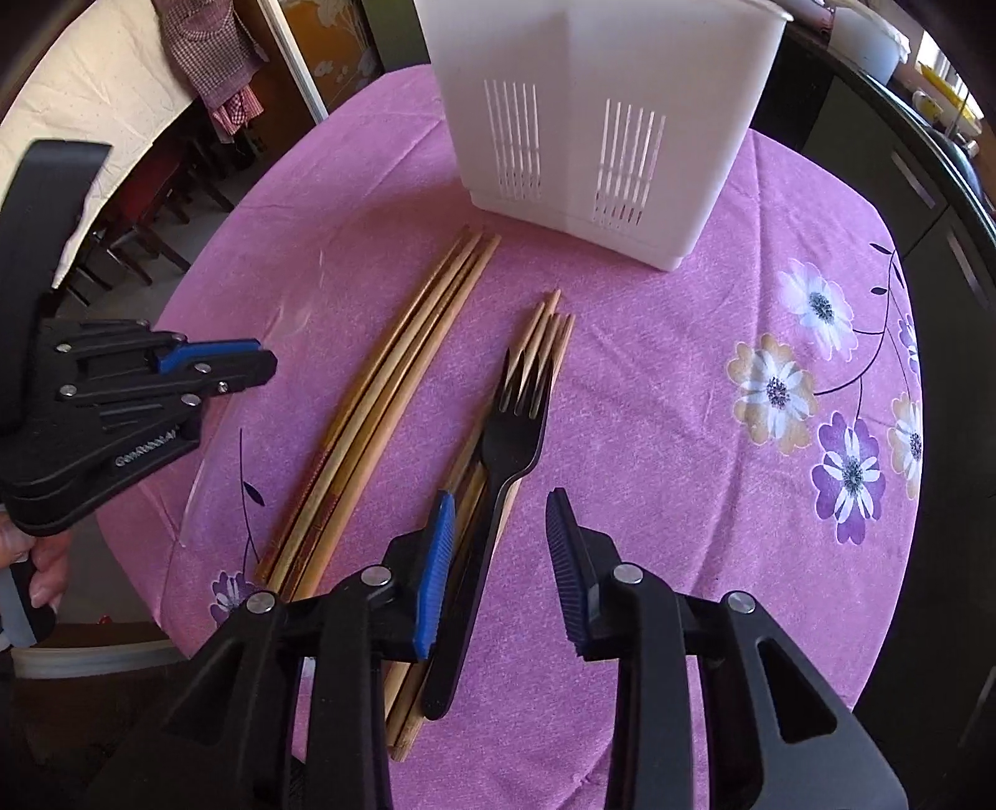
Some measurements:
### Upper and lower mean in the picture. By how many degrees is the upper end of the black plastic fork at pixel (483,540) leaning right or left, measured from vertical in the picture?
16 deg right

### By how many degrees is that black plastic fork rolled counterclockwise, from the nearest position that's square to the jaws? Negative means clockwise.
-18

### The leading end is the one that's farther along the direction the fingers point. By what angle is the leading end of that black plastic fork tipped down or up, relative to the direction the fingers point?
59 deg up

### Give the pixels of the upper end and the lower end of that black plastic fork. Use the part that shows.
(534,357) and (428,719)

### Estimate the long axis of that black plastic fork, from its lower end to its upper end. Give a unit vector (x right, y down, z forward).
(0.27, -0.92, 0.28)

